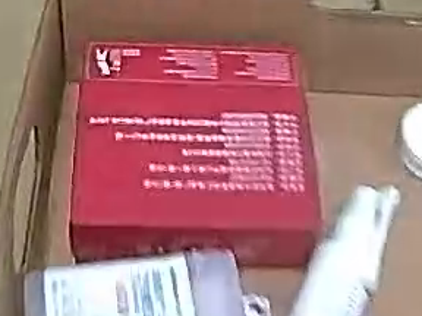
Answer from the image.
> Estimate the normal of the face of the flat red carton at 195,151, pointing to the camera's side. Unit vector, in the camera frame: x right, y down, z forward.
[0.09, -0.60, -0.80]
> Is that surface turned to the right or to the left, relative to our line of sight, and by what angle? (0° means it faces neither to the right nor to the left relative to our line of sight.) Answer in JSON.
{"direction": "right", "degrees": 5}
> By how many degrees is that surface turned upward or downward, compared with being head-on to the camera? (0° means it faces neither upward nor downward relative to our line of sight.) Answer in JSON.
{"direction": "up", "degrees": 37}
